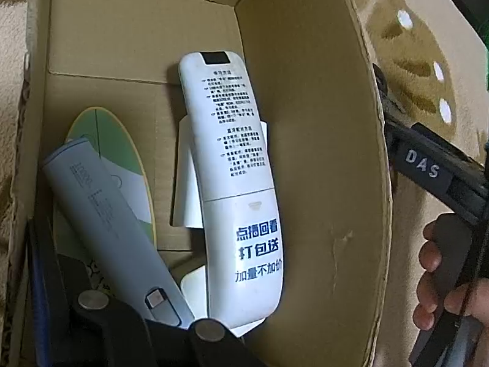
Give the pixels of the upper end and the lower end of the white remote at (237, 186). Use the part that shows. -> (208, 49) and (247, 326)
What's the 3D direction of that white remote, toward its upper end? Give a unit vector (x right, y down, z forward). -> (-0.18, -0.98, 0.09)
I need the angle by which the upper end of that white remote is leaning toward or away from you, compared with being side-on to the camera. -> Away by 5 degrees
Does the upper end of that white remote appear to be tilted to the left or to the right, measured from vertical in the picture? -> Left
